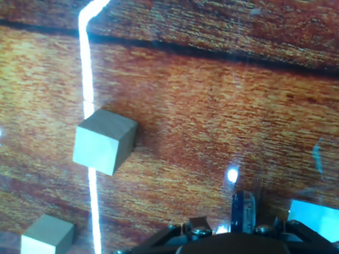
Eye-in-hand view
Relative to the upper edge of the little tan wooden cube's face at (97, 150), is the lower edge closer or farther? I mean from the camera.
Farther.
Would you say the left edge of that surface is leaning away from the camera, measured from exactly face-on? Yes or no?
Yes.
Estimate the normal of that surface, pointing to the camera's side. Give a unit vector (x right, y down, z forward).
x=-0.31, y=0.40, z=-0.86
